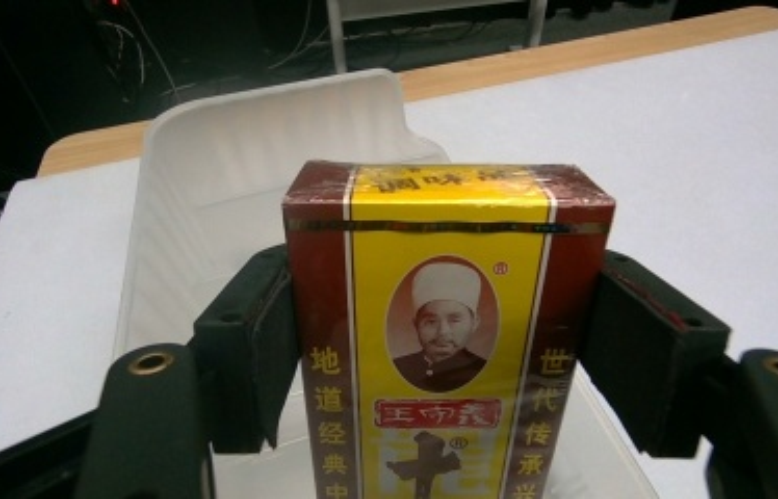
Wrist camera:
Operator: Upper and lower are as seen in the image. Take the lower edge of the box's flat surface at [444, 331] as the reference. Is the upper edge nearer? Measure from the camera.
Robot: yes
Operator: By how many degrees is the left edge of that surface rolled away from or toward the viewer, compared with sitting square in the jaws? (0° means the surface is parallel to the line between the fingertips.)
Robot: 0 deg
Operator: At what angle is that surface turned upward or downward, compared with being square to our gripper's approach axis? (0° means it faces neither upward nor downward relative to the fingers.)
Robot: 5 deg downward
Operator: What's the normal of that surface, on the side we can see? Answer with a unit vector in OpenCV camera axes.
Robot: x=-0.01, y=0.38, z=-0.92
